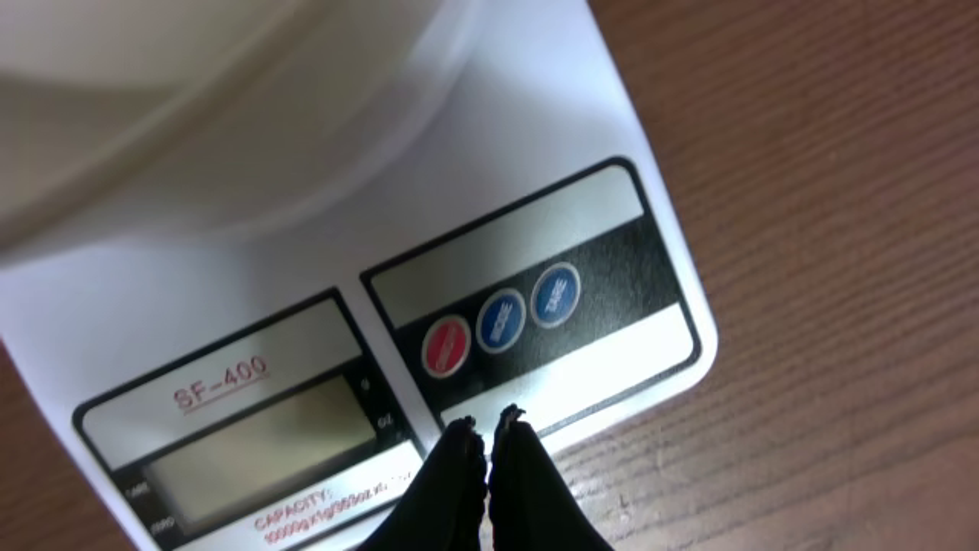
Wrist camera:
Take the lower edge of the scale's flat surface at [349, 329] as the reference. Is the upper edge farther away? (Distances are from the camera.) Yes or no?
no

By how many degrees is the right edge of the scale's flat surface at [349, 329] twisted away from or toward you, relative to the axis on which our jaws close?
5° away

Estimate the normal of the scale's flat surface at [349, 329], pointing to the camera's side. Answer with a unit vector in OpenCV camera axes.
[0.07, 0.14, -0.99]

